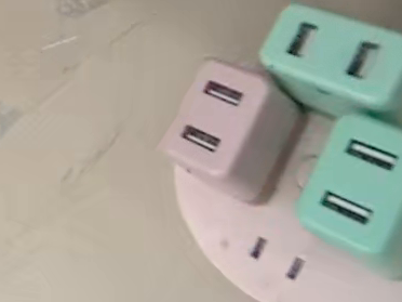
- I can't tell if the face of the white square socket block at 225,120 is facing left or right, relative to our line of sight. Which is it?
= left
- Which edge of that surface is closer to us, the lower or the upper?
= lower
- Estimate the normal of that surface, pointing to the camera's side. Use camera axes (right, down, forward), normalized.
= (-0.32, -0.22, -0.92)
